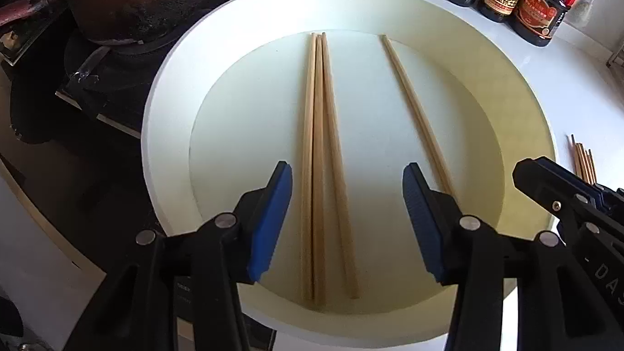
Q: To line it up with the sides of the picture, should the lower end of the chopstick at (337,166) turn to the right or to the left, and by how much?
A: Turn it 7° left
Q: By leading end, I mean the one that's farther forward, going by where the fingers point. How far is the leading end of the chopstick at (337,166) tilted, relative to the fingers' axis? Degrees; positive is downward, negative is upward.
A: -36
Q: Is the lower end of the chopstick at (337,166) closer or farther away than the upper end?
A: Closer
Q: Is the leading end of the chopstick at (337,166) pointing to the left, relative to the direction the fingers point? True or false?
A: True
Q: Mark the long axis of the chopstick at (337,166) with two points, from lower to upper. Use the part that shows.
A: (354,298) and (323,32)
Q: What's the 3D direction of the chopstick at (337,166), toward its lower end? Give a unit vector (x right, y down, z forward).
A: (0.06, 0.92, -0.39)
